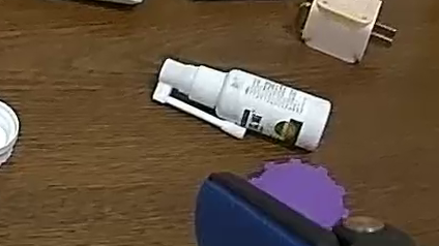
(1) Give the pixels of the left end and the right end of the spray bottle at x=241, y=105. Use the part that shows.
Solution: x=155, y=77 and x=326, y=132
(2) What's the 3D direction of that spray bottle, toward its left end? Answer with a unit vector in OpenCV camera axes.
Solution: x=-0.93, y=-0.31, z=0.20
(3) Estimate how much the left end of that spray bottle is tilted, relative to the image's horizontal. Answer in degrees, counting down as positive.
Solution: -18
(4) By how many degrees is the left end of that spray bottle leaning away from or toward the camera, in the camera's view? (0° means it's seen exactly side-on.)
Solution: 10° away
